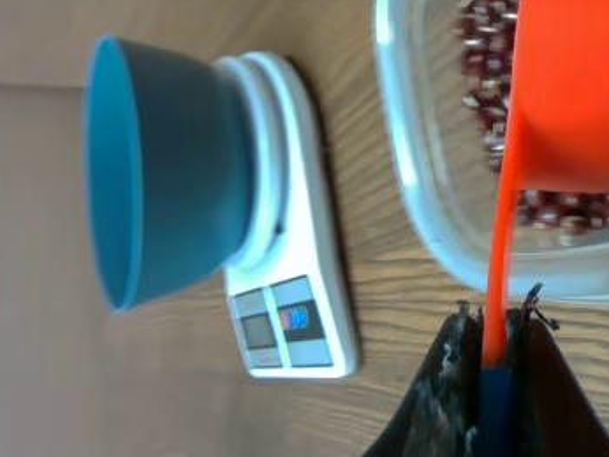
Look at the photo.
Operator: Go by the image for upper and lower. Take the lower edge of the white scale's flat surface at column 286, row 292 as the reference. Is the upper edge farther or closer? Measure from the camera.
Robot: closer
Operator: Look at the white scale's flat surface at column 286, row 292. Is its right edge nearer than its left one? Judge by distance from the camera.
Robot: yes
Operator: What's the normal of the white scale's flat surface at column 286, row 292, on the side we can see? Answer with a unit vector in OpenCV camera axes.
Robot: (-0.88, 0.21, -0.43)
